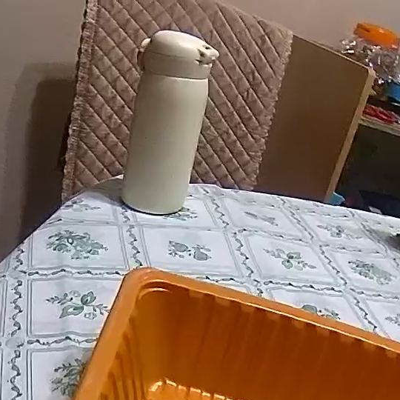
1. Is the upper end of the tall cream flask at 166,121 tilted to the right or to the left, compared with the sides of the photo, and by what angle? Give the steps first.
Ends: upper 182,32; lower 151,213
Result: 10 deg to the right
